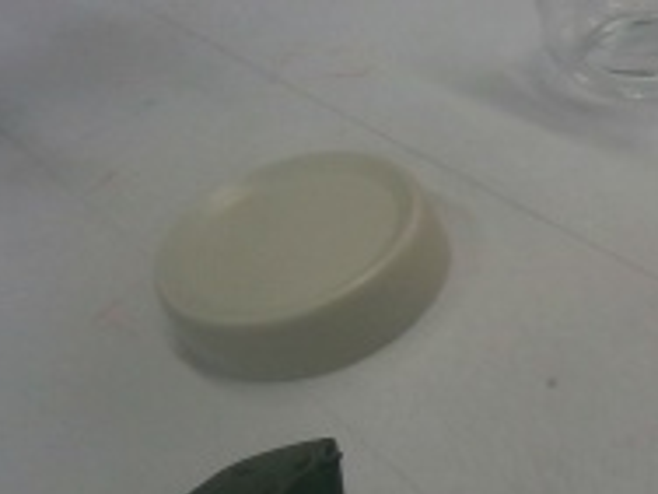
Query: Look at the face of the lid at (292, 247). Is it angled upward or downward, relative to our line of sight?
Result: up
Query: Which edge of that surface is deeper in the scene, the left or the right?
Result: left
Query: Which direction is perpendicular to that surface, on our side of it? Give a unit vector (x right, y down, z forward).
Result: (-0.37, -0.75, -0.55)
